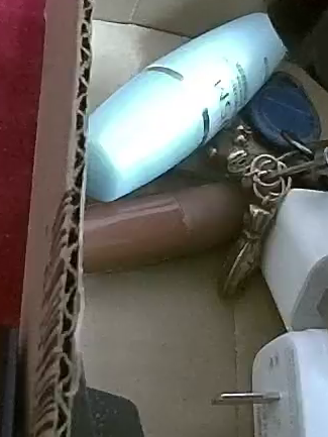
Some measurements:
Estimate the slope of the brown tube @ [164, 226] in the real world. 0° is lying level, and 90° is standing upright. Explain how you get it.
Ends: right [249, 205]; left [78, 246]
Axis, left to right (right, down, forward): [0.90, -0.20, 0.39]
Up: [0.28, -0.47, -0.84]
Result: 1°
